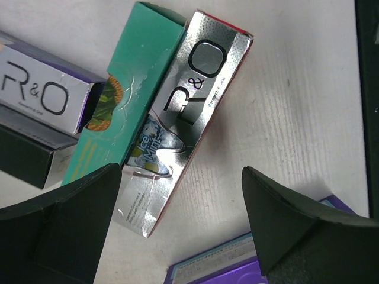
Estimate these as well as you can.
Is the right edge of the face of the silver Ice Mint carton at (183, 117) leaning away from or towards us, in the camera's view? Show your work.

Normal (right, down, forward): (-0.12, 0.21, -0.97)
Result: towards

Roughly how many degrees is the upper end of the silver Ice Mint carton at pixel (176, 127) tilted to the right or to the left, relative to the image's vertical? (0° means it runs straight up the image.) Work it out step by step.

Ends: upper (225, 21); lower (129, 230)
Result: 25° right

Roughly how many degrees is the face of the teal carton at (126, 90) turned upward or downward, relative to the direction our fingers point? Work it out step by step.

Normal (right, down, forward): (-0.13, 0.20, -0.97)
Fingers: (0.01, -0.77, 0.64)
Result: 38° up

